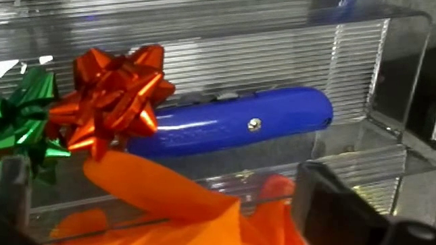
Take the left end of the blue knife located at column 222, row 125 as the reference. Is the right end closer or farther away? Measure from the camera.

Farther away.

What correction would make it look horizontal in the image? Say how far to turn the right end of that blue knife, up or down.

Turn it down by 13 degrees.

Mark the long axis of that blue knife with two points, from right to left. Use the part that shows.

column 330, row 100 and column 126, row 146

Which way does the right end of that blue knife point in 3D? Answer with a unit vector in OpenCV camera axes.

(0.86, -0.20, 0.46)

